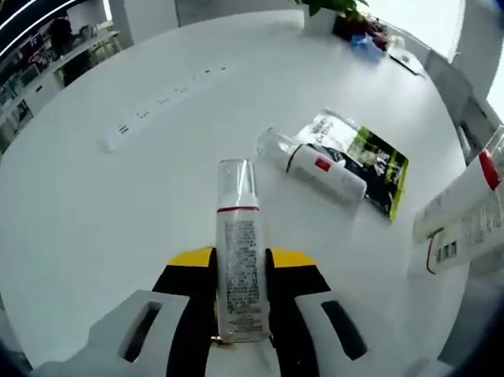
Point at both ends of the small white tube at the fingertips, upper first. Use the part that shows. (235, 159) and (244, 342)
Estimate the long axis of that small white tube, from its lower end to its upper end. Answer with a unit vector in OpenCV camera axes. x=-0.08, y=-0.88, z=0.46
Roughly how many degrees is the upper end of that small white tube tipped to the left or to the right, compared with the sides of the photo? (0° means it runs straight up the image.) 3 deg left
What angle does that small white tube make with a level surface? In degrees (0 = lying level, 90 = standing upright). 2 deg
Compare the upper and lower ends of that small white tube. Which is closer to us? lower
